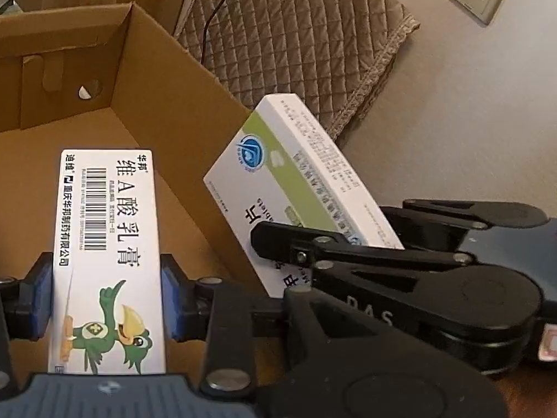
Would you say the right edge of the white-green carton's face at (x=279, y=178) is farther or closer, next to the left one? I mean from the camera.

Closer

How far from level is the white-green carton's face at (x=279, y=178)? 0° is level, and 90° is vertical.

82°

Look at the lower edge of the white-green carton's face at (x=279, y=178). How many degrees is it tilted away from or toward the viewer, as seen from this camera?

8° away from the viewer

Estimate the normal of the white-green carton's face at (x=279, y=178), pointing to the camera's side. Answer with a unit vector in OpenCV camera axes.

(-0.61, 0.16, -0.78)

